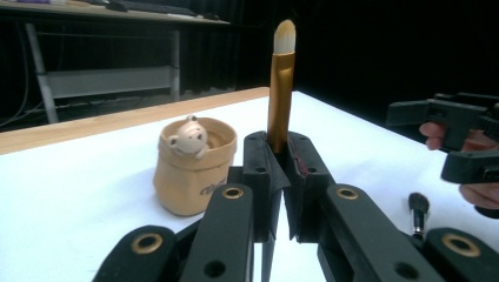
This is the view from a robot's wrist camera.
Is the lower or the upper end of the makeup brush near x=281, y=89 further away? The lower end
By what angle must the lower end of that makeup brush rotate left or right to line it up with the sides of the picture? Turn it right by 5°
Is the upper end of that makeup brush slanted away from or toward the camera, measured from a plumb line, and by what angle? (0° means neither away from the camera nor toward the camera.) Away from the camera by 9°
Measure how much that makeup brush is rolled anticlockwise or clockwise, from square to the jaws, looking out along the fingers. Clockwise by 3°
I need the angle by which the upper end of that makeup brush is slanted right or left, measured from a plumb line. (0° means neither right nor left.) Left by 8°
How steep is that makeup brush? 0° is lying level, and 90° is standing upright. 78°
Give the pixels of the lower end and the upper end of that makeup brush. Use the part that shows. x=276, y=152 and x=287, y=20
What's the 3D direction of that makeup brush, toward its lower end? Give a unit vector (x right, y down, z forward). (-0.05, 0.94, 0.34)
